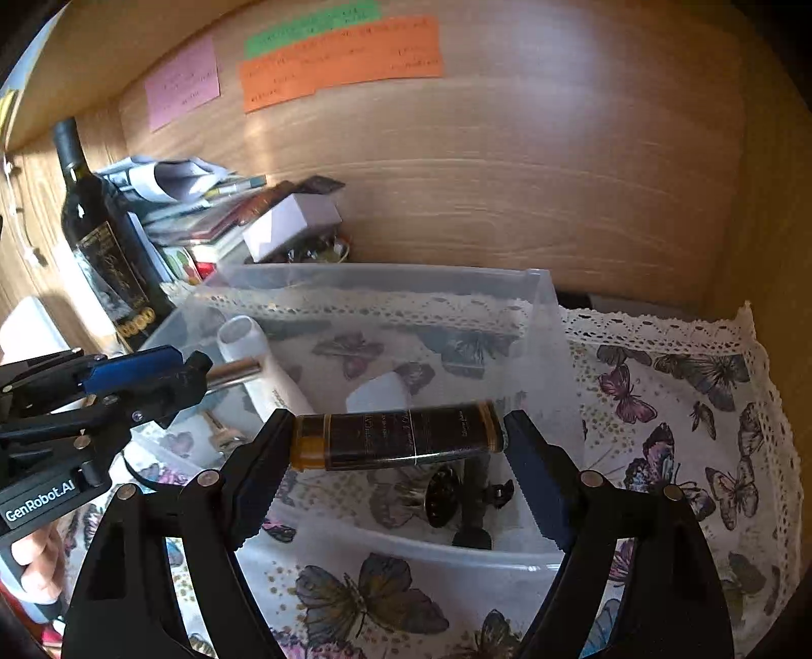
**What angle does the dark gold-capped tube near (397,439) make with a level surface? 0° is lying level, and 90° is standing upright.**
5 degrees.

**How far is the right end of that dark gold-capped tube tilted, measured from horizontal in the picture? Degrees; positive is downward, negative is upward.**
-6

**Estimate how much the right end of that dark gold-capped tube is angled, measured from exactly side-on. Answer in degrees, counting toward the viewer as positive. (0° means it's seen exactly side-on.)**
-2

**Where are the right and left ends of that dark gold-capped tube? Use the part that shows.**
(504,424) and (289,445)

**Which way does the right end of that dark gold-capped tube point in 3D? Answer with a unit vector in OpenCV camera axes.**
x=0.99, y=-0.08, z=0.09

